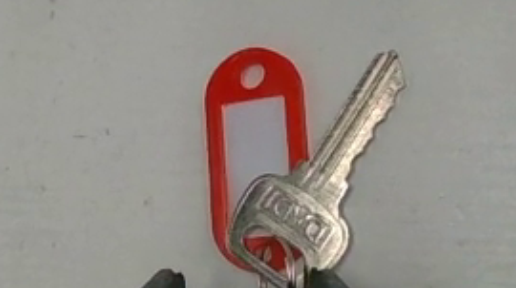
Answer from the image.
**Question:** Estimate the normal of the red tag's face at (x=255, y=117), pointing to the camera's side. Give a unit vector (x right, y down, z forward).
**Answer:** (-0.44, -0.18, -0.88)

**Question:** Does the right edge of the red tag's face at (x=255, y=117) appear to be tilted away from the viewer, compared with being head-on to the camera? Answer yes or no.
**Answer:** no

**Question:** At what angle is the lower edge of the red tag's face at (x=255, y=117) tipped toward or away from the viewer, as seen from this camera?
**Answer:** toward by 13 degrees

